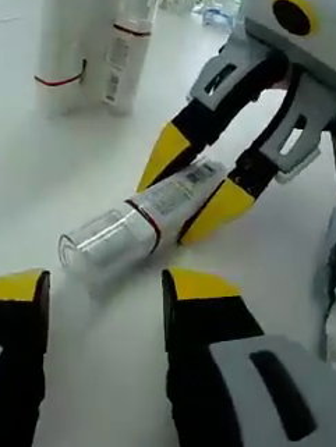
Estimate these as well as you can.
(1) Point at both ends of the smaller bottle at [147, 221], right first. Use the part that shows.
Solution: [221, 162] and [68, 274]
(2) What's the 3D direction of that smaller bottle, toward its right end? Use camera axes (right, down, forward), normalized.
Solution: [0.60, -0.49, 0.64]
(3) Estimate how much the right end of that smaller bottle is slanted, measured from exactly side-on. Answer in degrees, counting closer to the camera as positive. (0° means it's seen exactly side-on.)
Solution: -42
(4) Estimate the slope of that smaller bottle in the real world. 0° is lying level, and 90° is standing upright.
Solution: 3°
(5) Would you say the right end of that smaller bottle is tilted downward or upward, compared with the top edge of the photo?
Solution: up
